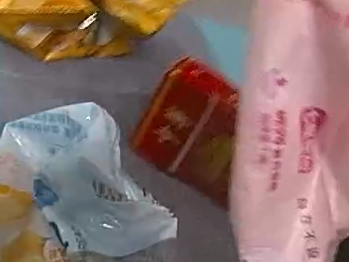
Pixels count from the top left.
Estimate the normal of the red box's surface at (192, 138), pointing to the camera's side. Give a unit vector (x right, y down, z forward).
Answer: x=-0.35, y=0.38, z=-0.86
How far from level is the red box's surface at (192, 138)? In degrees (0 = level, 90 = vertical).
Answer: 85 degrees
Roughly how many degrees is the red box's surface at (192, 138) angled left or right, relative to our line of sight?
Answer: 20 degrees left
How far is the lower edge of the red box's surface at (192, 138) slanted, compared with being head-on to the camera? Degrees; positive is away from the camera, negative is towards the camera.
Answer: 25
